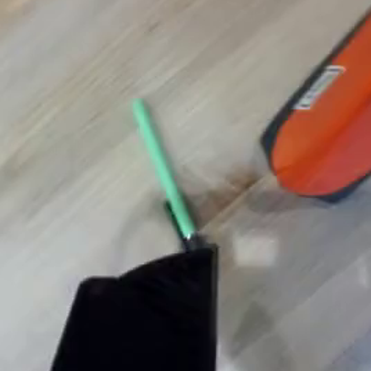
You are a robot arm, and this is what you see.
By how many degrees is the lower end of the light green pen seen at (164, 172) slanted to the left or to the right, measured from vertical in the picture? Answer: right by 22°
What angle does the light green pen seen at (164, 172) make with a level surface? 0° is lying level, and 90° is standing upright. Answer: 0°
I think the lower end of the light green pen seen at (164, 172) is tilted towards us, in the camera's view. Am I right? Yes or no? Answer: yes
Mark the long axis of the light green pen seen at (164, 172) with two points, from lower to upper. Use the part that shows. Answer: (191, 242) and (135, 99)
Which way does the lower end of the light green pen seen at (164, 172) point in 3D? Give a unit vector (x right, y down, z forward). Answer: x=0.37, y=0.92, z=-0.16
